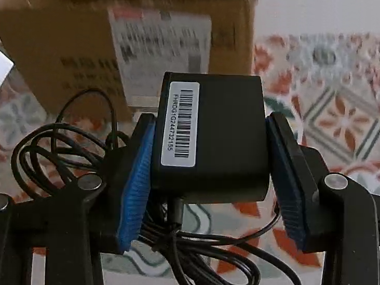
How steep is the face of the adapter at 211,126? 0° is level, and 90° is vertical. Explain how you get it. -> Normal (right, down, forward): (0.02, -0.48, -0.88)
Up: (-0.10, -0.53, -0.84)
Result: 8 degrees.
